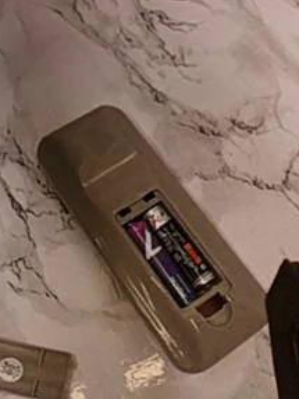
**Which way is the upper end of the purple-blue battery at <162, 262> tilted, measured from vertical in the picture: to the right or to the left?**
left

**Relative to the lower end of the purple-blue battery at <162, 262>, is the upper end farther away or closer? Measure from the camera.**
farther away

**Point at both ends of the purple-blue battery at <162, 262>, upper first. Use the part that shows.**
<132, 221> and <192, 303>

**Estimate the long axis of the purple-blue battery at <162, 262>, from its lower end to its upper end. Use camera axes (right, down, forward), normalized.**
(-0.58, -0.77, 0.27)

